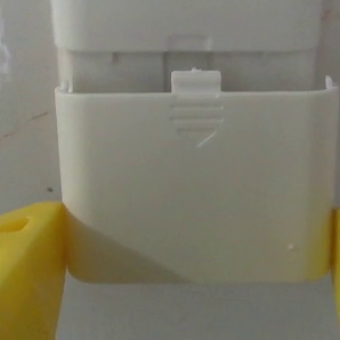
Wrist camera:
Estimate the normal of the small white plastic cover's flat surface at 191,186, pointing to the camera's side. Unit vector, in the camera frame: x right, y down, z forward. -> x=-0.08, y=0.37, z=-0.92
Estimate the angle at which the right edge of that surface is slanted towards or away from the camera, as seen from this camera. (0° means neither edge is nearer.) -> 3° towards
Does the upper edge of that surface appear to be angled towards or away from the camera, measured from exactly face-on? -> towards
